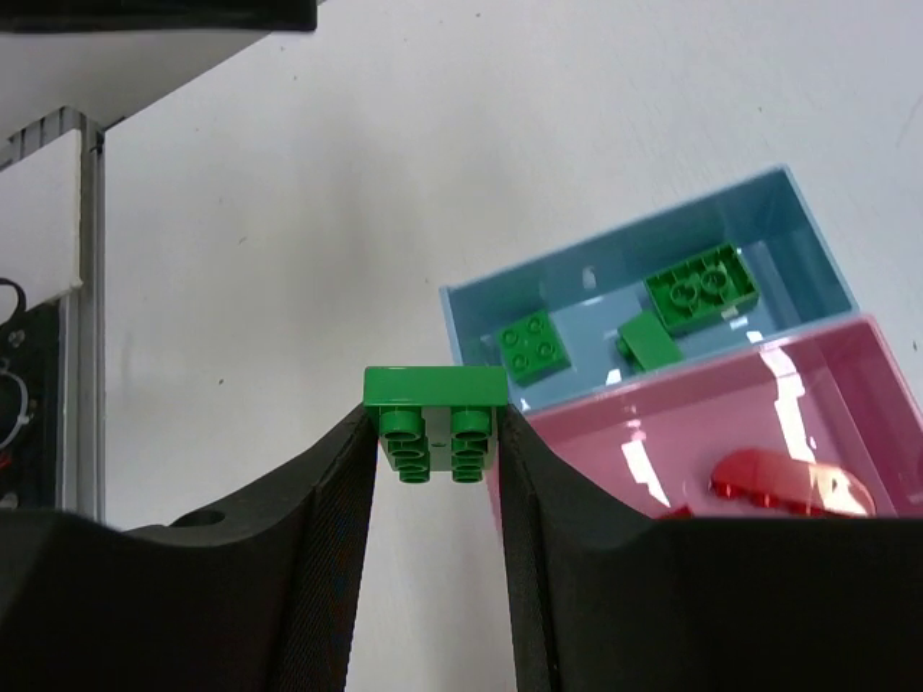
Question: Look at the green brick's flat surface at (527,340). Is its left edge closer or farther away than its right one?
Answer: Farther away

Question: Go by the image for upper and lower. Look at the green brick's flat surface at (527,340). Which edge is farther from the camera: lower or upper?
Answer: Upper

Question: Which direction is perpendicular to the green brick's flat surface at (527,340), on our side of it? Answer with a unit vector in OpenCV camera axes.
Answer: x=-0.38, y=-0.23, z=-0.90

